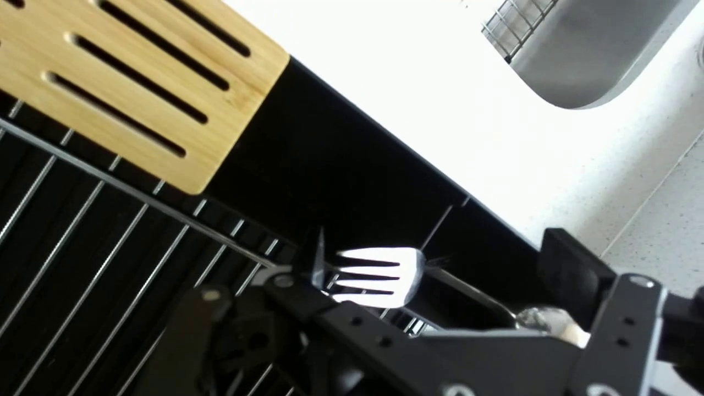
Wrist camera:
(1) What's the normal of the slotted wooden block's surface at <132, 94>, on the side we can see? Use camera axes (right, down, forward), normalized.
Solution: [0.28, 0.22, -0.93]
